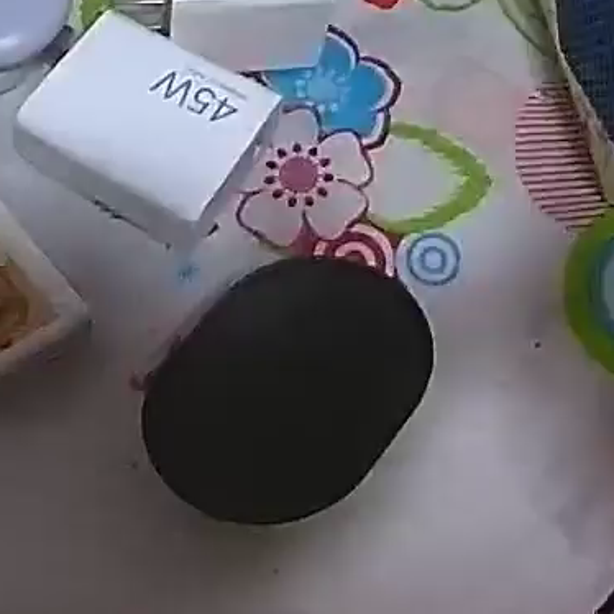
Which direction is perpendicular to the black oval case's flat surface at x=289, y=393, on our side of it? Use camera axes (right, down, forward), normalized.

(0.09, -0.36, -0.93)

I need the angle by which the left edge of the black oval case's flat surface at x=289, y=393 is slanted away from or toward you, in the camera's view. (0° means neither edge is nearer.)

5° toward

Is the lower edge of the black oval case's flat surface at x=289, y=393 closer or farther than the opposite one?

closer

